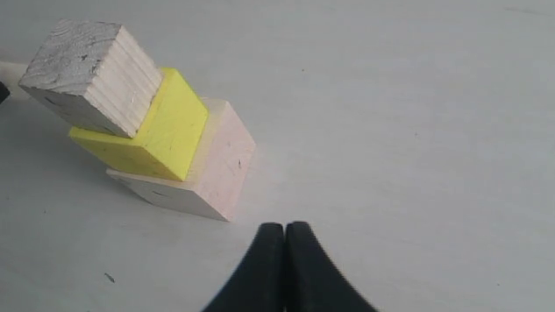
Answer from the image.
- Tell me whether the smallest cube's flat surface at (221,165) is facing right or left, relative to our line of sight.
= Right
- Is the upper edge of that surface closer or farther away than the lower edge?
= Closer
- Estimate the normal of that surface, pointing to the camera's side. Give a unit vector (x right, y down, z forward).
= [0.93, 0.17, -0.33]
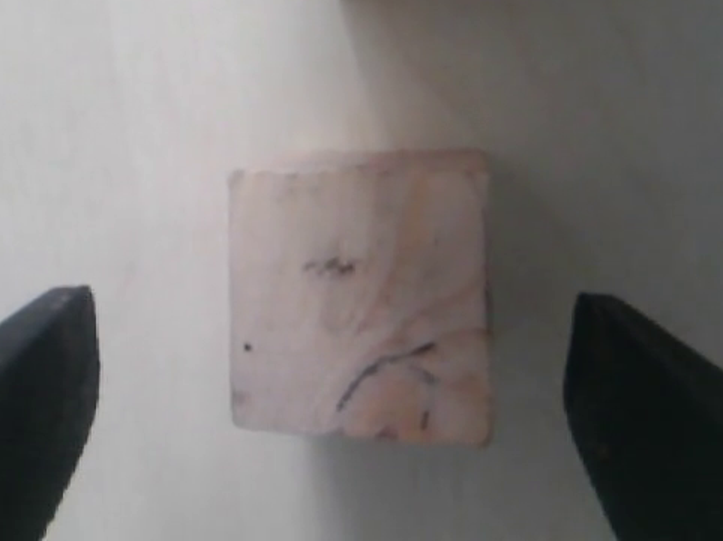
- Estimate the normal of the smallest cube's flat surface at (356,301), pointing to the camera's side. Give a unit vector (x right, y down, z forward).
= [-0.17, 0.21, -0.96]
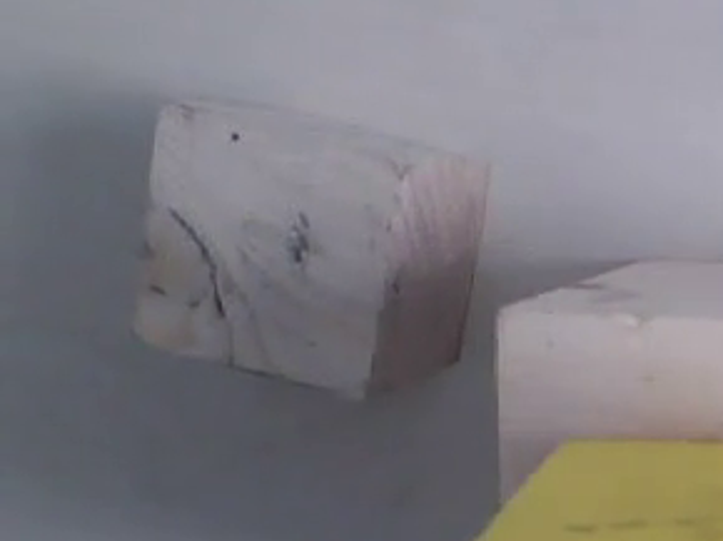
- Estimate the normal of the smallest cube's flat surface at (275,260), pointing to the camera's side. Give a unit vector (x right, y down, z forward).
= [-0.44, 0.07, -0.90]
